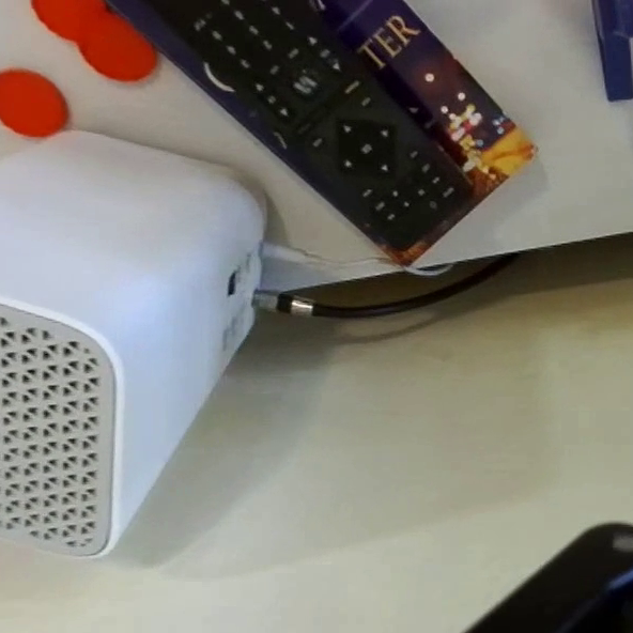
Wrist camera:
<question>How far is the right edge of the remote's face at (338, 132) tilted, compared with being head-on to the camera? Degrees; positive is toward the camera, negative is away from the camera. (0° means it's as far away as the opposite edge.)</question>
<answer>8</answer>
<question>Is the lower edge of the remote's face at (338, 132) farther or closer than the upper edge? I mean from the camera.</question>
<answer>Farther</answer>
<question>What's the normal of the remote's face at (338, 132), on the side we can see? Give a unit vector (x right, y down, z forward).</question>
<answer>[-0.15, 0.41, -0.90]</answer>
